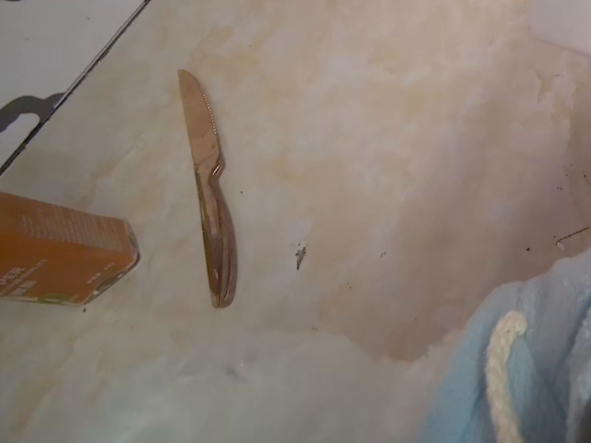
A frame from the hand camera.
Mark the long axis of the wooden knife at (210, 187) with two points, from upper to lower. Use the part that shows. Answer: (191, 69) and (229, 305)
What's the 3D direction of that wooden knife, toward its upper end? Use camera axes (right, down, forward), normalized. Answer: x=-0.23, y=-0.80, z=0.55
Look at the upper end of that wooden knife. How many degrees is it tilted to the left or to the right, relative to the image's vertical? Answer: To the left by 9 degrees.
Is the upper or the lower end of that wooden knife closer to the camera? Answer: The lower end.
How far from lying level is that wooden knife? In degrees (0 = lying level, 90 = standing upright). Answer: 0 degrees.
